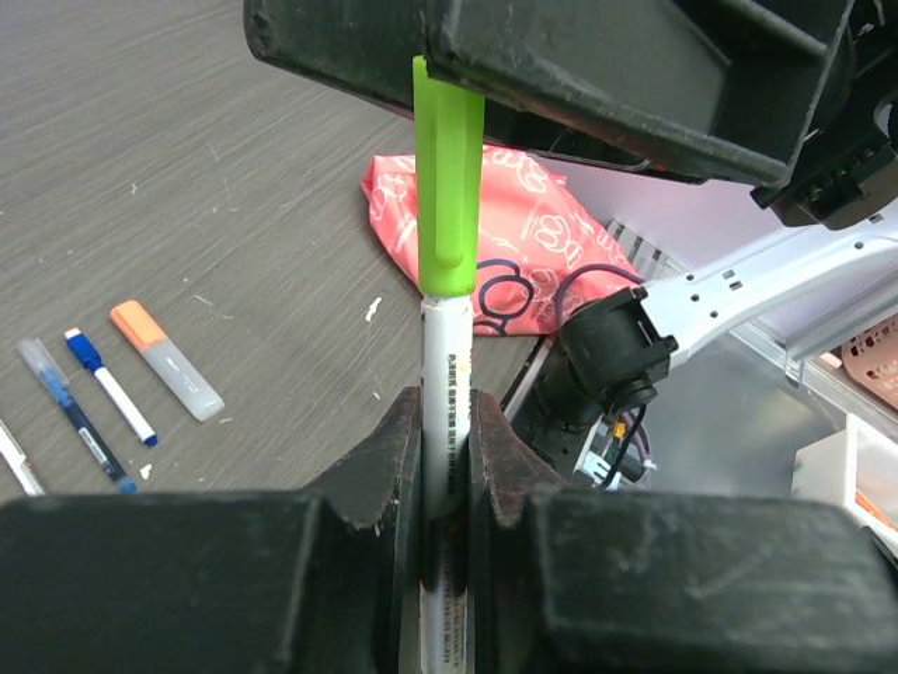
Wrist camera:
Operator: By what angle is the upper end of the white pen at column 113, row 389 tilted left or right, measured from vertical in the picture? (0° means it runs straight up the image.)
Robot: 37° left
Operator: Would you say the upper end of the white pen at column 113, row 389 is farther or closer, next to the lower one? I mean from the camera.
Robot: farther
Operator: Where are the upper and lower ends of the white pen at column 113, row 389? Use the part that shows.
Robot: column 69, row 330 and column 155, row 444
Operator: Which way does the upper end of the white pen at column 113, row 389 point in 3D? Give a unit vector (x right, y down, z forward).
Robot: x=-0.66, y=-0.74, z=0.15
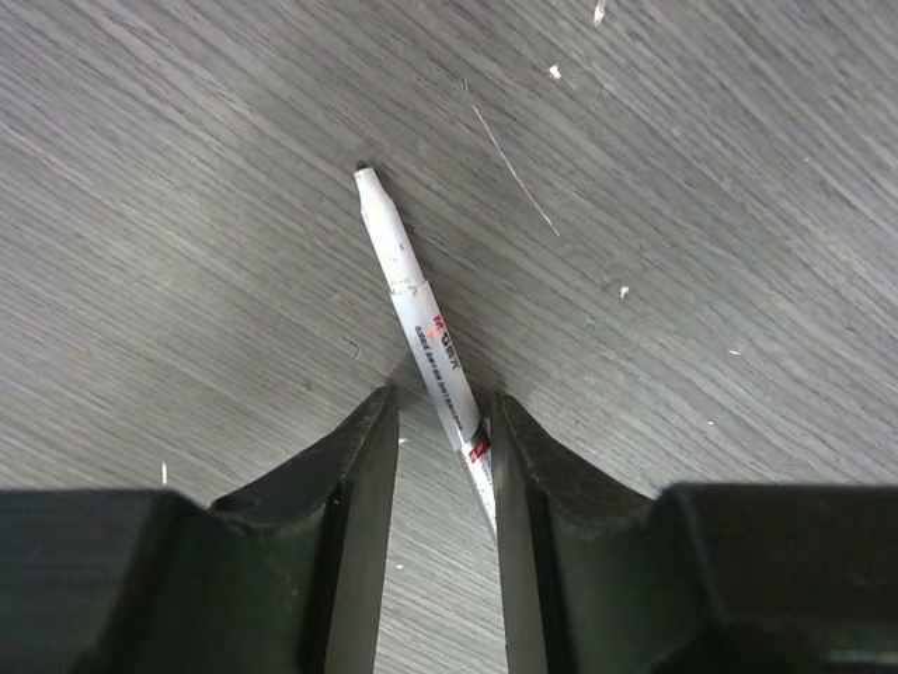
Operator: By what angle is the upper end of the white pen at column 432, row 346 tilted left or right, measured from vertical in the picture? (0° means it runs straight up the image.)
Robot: 21° left
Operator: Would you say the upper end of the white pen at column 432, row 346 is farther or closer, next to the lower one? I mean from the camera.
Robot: closer
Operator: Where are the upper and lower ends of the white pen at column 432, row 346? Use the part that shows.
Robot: column 360, row 161 and column 503, row 531
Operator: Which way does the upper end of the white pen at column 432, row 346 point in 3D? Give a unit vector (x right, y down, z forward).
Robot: x=-0.32, y=-0.87, z=-0.36
